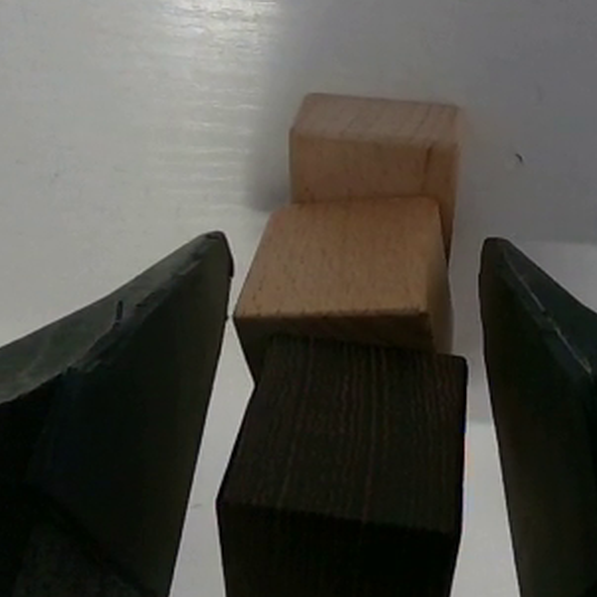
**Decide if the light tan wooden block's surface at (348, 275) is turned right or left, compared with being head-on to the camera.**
left

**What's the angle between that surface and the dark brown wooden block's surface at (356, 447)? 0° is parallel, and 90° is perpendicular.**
9°

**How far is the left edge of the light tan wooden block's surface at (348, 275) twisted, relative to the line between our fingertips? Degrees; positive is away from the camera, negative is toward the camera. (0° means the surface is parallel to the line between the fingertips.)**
7

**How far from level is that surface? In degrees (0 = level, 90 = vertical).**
89°

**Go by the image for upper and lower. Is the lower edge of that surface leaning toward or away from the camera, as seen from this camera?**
toward

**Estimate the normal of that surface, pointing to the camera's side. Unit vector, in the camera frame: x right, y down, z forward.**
x=-0.18, y=-0.74, z=-0.65

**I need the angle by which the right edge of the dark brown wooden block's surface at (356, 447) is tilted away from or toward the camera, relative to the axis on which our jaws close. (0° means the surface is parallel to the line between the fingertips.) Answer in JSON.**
{"direction": "away", "degrees": 2}

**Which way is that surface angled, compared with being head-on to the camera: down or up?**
up

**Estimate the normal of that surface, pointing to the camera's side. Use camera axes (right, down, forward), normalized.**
x=-0.03, y=-0.72, z=-0.70

